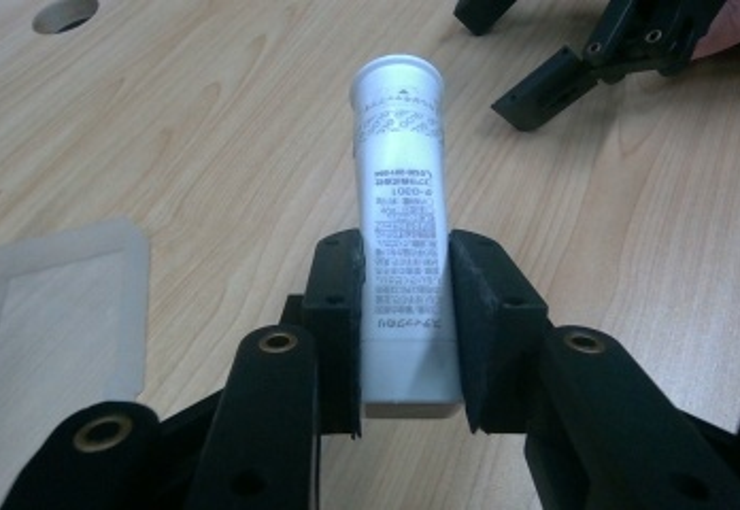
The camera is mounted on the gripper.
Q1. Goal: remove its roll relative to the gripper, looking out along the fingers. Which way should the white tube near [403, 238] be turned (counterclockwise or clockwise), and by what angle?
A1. turn it 3° clockwise

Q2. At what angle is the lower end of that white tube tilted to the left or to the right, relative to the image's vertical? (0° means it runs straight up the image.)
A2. 5° to the right

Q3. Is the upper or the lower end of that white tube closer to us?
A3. the lower end

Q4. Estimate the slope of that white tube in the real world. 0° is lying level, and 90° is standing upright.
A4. 9°

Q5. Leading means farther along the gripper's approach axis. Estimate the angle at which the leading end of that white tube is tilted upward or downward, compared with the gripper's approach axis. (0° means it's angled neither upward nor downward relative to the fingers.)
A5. 50° upward

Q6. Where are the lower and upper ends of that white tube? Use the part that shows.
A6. [417, 416] and [389, 55]

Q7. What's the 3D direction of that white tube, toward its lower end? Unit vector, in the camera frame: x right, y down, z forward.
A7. x=0.04, y=0.92, z=-0.39

